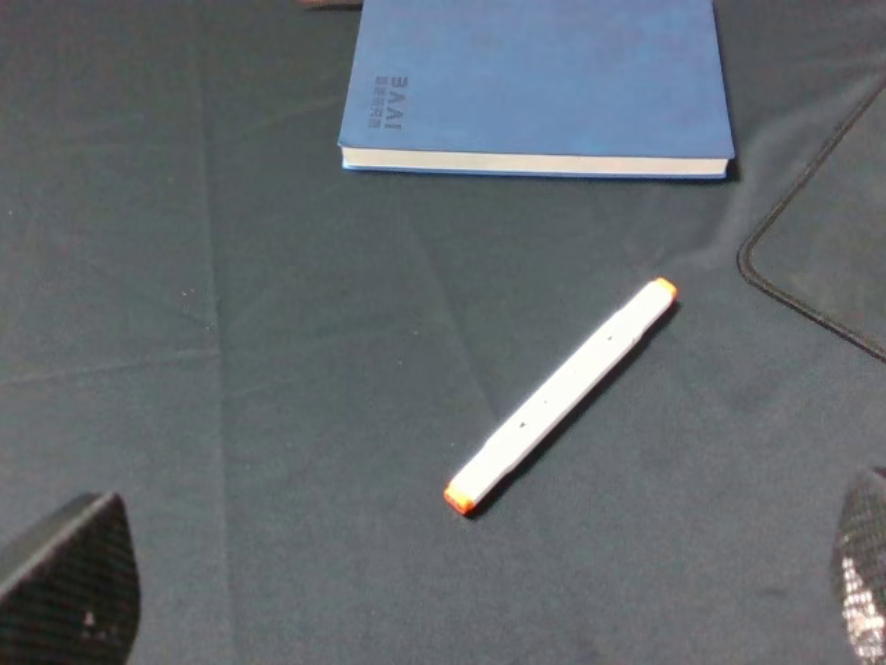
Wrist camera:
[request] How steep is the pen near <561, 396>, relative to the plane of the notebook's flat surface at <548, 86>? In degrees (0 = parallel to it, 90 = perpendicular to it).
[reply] 0°
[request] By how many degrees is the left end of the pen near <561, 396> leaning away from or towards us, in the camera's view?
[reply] towards by 23°
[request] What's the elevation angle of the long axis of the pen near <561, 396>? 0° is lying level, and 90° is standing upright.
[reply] 2°
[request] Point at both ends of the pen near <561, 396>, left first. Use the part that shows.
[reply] <450, 504> and <675, 286>
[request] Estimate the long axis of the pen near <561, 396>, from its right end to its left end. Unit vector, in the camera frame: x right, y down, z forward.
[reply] (-0.71, 0.62, -0.33)
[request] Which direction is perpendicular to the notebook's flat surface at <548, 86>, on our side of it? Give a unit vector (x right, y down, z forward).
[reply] (-0.07, -0.53, -0.84)
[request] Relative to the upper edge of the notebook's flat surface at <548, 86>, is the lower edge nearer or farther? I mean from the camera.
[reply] nearer
